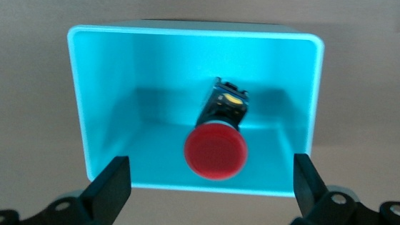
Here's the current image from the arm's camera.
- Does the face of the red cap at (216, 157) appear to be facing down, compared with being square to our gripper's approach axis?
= Yep.
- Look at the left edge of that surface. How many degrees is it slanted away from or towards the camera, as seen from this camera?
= 7° away from the camera.
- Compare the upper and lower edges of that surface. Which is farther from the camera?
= The lower edge.
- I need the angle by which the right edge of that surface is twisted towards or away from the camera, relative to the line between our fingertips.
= 3° towards the camera.
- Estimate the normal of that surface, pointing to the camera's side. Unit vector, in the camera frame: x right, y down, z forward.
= [-0.16, 0.44, -0.89]
